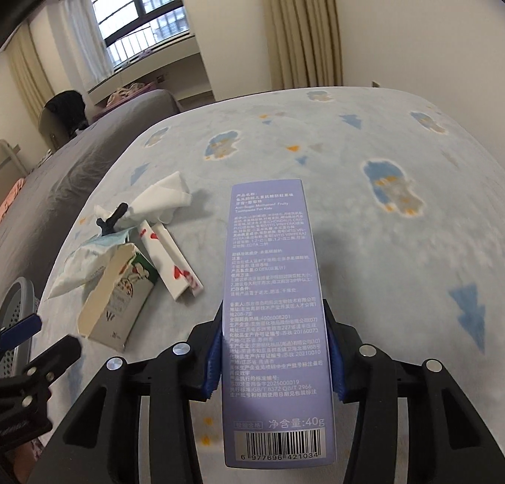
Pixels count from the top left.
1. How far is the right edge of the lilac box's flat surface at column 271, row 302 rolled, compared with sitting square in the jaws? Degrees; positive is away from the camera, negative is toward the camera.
-4
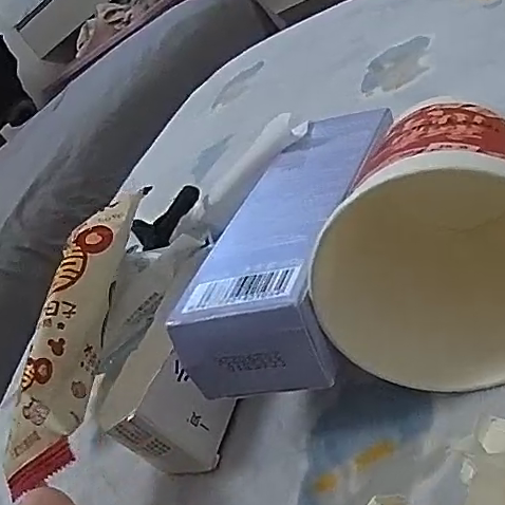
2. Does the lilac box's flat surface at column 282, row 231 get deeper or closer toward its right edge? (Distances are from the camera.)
closer
